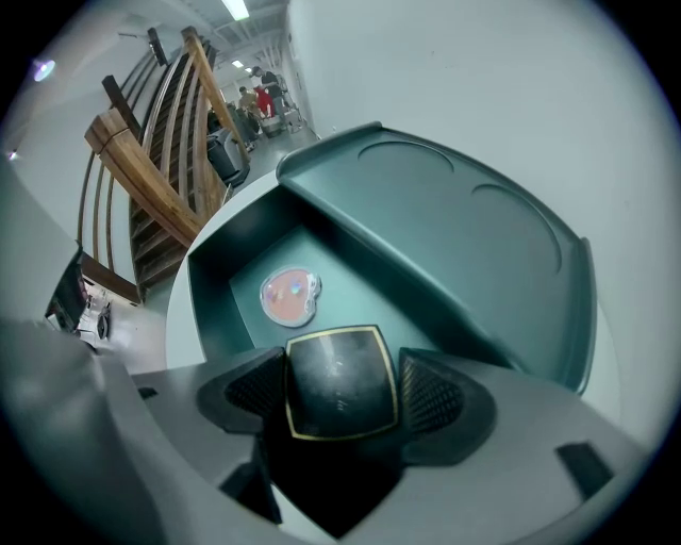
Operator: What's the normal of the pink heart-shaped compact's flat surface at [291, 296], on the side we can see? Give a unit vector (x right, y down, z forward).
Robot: (-0.12, -0.36, -0.92)
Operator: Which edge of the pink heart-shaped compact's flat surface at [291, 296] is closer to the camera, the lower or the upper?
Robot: Lower
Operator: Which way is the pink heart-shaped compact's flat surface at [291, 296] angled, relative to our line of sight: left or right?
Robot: Left
